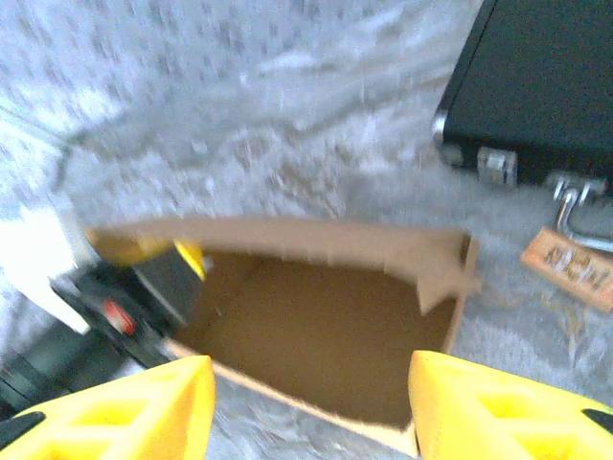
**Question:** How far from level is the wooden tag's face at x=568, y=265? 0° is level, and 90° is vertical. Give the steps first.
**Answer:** Normal (right, down, forward): (-0.48, -0.32, -0.82)
Up: (-0.47, -0.33, -0.82)
Result: 1 degree

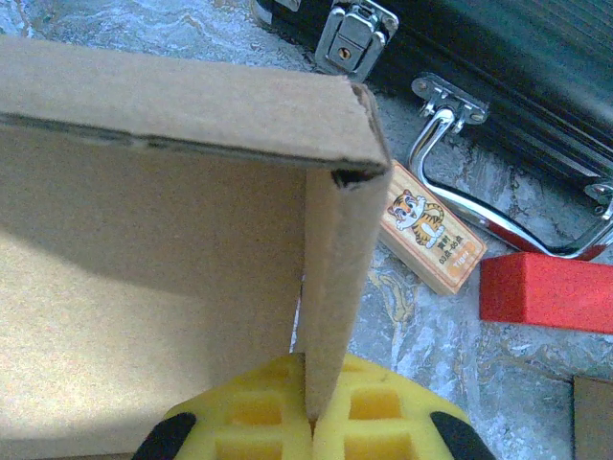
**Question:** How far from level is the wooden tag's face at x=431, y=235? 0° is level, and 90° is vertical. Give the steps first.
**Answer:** Normal (right, down, forward): (0.18, -0.19, -0.97)
Up: (0.19, -0.19, -0.96)
Result: 0 degrees

